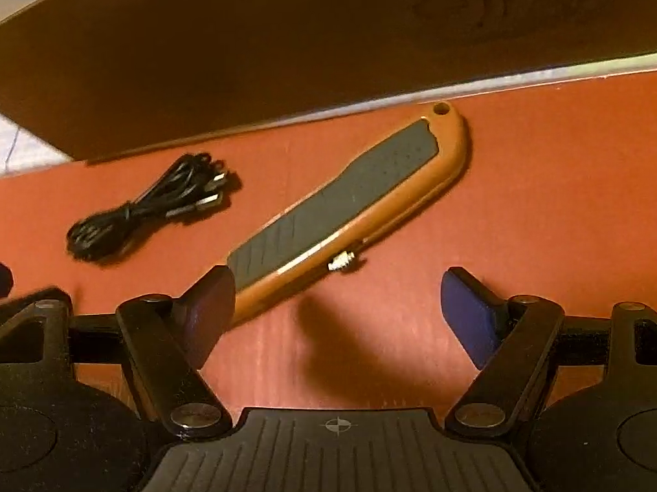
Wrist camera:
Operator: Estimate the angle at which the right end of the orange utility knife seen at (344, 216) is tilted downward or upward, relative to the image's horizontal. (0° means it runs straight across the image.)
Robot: 36 deg upward
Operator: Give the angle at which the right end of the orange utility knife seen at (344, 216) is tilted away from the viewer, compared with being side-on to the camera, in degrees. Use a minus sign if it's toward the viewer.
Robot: -4
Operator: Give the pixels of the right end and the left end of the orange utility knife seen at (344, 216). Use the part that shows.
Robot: (466, 124) and (220, 304)
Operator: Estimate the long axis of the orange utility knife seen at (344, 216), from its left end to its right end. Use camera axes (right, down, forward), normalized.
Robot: [0.80, -0.58, -0.13]
